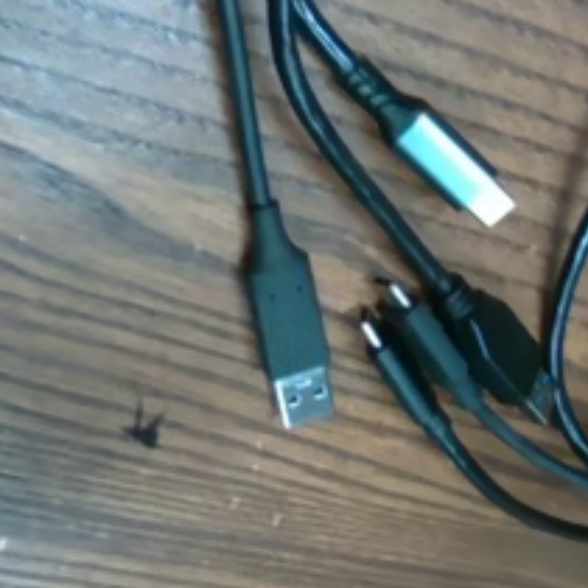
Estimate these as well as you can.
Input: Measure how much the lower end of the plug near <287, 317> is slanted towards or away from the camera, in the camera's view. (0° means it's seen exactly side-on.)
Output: Away by 21 degrees
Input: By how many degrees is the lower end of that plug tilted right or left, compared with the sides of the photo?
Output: Right by 12 degrees
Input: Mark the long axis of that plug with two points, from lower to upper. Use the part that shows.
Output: <309, 424> and <263, 206>
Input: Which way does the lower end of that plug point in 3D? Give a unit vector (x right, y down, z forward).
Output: (0.19, 0.92, 0.33)
